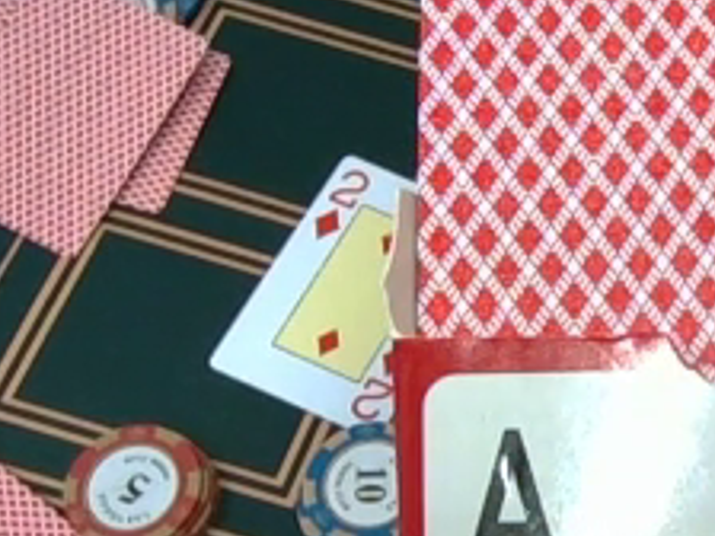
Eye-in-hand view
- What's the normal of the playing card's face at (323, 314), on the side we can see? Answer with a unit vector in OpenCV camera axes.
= (-0.25, -0.44, -0.86)
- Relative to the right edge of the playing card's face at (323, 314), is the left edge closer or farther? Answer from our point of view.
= Farther.
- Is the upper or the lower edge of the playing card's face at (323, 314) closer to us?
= Lower.
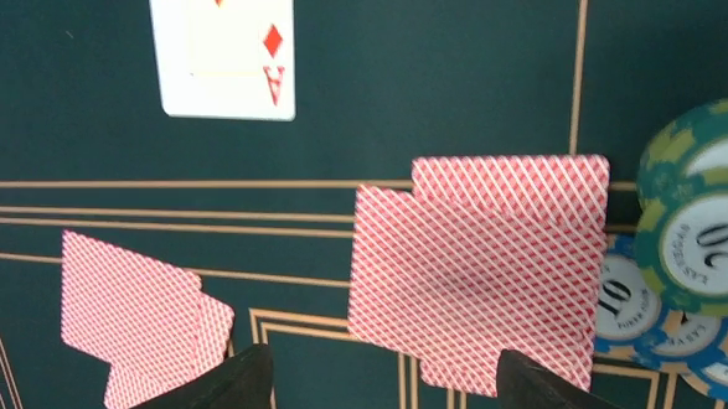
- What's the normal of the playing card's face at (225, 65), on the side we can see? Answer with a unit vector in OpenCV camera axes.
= (-0.41, 0.15, -0.90)
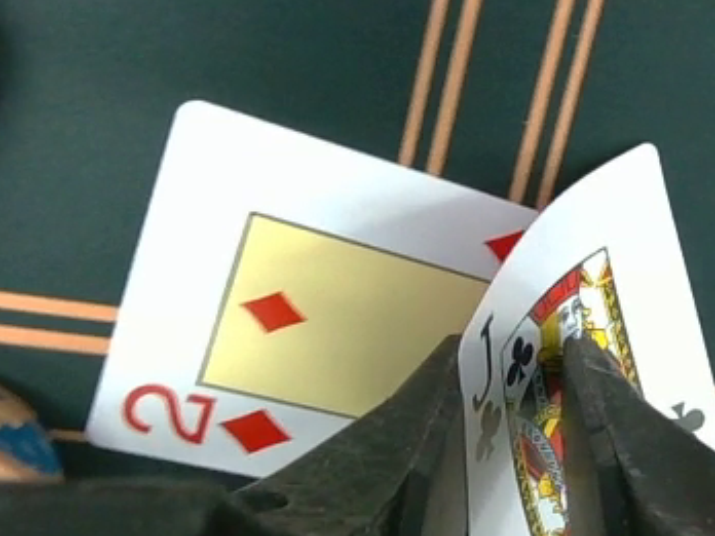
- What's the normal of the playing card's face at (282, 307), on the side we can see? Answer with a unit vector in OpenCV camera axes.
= (0.06, 0.31, -0.95)
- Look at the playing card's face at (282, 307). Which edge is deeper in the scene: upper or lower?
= Lower.
